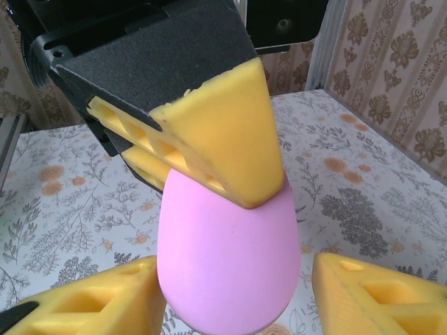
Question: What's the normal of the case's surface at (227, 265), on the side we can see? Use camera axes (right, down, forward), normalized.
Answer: [0.02, -0.44, -0.90]

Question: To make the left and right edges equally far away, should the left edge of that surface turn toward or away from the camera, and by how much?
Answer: Turn it 2° away from the camera.

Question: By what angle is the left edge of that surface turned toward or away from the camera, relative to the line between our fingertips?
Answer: 4° toward the camera.

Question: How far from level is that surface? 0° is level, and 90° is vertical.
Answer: 22°.

